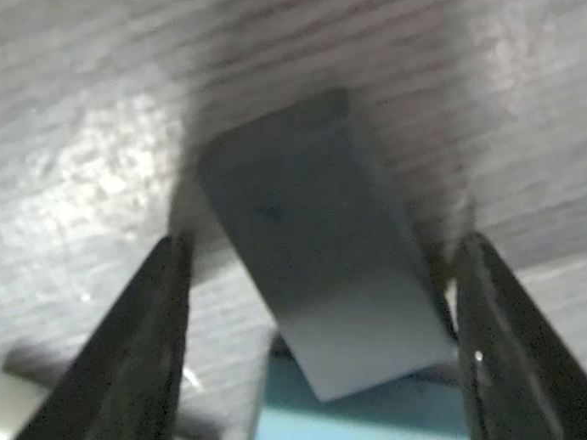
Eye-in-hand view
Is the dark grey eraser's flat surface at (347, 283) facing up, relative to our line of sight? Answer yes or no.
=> No
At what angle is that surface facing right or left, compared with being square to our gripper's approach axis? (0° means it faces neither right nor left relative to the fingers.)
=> 0 degrees
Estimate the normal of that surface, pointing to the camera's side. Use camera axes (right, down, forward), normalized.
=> (-0.07, 0.65, -0.76)
